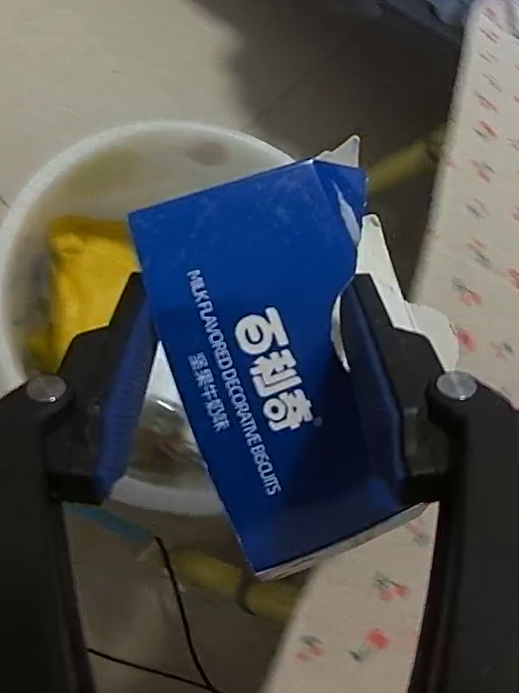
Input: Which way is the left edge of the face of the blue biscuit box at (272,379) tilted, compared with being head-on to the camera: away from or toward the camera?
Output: toward the camera
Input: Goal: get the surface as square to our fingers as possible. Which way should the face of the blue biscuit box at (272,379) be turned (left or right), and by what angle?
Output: turn it 7 degrees left
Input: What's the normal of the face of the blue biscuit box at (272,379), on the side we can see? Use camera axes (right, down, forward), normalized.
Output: (0.13, -0.01, -0.99)
